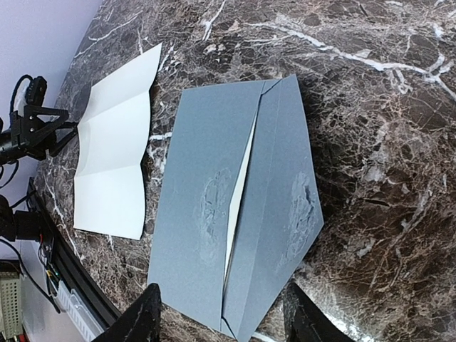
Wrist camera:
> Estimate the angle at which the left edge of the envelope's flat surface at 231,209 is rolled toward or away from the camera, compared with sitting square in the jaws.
31° away
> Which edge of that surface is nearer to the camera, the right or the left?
right
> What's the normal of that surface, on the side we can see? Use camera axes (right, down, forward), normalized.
x=-0.49, y=-0.18, z=-0.85
